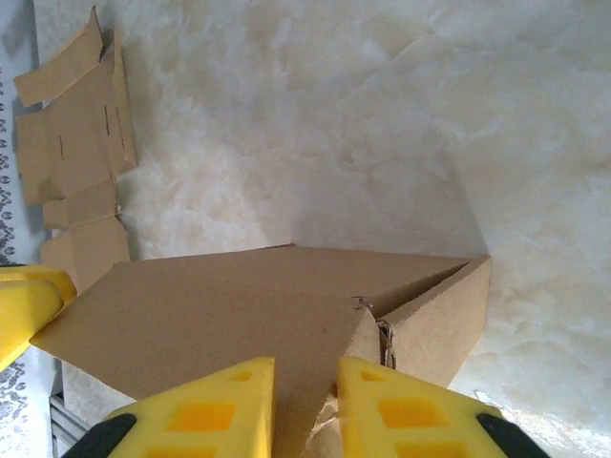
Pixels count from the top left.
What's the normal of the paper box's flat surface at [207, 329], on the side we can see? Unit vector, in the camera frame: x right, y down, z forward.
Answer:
[-0.32, -0.80, -0.50]
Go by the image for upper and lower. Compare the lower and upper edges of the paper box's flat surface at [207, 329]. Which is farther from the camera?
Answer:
upper
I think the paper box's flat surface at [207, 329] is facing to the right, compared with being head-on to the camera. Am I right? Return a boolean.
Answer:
false
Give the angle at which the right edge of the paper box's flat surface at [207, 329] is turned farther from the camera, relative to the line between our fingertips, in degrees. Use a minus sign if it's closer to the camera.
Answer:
-19
